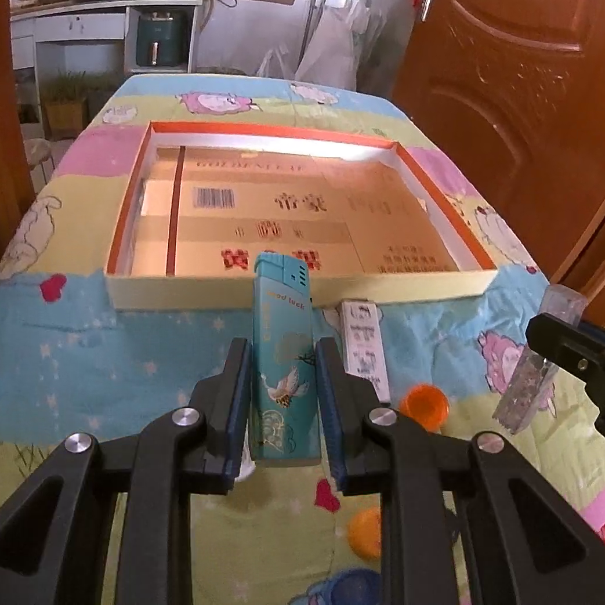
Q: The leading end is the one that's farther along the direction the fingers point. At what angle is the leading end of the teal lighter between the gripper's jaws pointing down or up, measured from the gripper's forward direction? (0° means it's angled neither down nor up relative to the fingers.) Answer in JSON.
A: {"direction": "up", "degrees": 39}
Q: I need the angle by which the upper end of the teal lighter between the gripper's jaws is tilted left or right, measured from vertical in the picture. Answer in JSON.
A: {"direction": "left", "degrees": 1}
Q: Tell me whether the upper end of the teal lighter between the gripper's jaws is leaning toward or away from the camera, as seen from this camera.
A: away
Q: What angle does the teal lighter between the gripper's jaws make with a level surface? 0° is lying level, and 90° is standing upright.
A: 10 degrees
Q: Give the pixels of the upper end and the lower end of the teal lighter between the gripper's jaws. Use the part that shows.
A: (281, 251) and (286, 466)
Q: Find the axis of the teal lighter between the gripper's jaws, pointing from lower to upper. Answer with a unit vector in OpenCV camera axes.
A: [-0.05, -0.88, 0.47]
